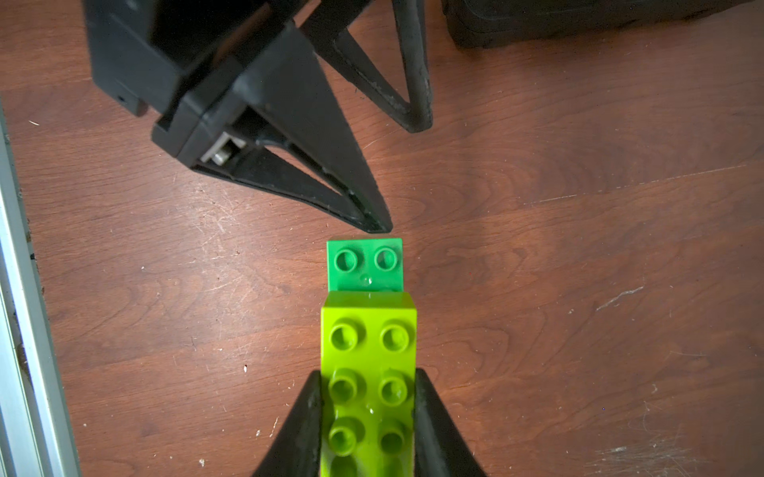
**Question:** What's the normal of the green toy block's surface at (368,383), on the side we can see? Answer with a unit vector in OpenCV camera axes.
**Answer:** (0.06, -0.01, -1.00)

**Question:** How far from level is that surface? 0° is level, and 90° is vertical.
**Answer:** 6°.

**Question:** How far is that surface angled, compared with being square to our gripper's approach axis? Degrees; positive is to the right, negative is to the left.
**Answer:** 1

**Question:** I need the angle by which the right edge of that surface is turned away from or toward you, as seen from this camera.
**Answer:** 1° away.

